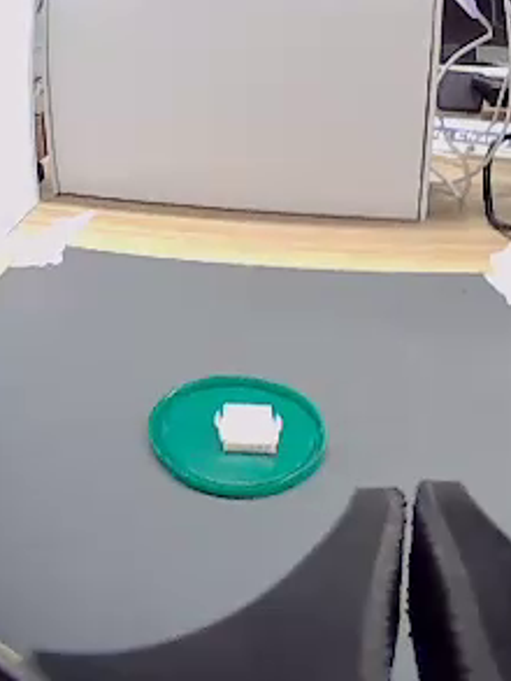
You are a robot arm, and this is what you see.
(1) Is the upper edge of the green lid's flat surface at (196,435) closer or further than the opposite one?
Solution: Further
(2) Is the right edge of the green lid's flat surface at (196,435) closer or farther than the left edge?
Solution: Closer
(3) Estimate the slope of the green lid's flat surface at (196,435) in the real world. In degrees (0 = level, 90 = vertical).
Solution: 1 degree
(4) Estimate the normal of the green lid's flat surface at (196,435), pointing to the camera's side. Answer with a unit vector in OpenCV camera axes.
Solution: (-0.07, -0.82, -0.57)
